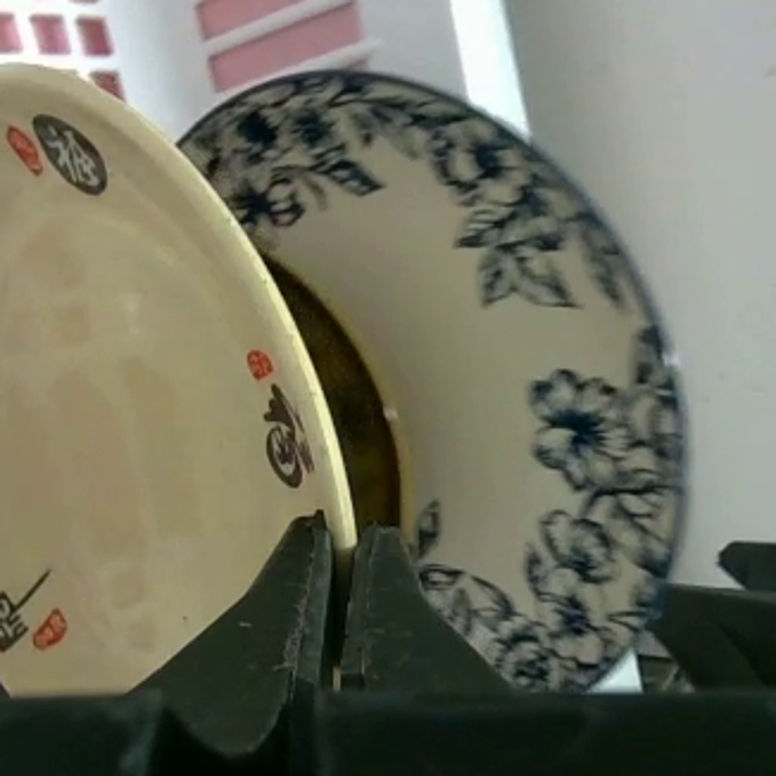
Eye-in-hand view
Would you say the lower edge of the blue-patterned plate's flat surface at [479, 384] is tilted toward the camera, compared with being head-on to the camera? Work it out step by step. Normal (right, down, forward): x=-0.57, y=0.27, z=-0.78
Result: No.
